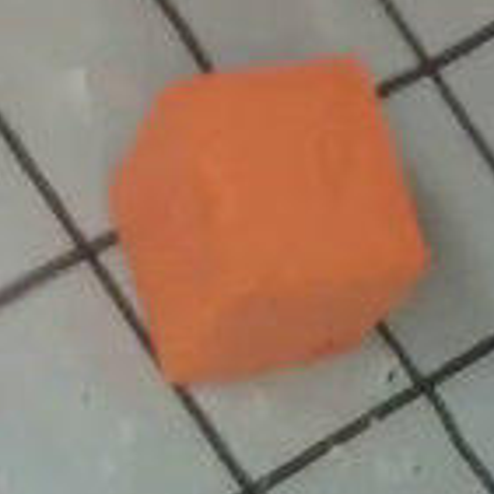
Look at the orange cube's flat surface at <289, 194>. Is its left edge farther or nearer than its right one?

nearer

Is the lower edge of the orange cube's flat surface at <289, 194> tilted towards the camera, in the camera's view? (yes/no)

yes

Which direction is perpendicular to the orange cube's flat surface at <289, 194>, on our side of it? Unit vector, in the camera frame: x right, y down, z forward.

[0.33, -0.41, -0.85]

